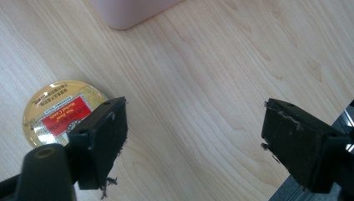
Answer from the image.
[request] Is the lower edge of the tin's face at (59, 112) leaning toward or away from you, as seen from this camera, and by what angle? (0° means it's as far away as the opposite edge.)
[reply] Toward by 3 degrees
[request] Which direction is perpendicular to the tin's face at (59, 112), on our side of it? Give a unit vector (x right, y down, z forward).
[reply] (0.28, -0.11, -0.95)
